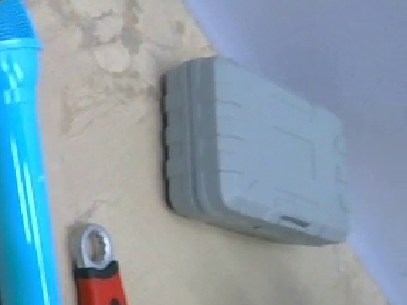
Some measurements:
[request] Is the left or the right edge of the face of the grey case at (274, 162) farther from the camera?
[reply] right
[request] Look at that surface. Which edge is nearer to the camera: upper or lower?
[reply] lower
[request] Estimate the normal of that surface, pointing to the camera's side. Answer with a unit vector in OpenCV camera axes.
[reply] (0.87, -0.16, -0.47)
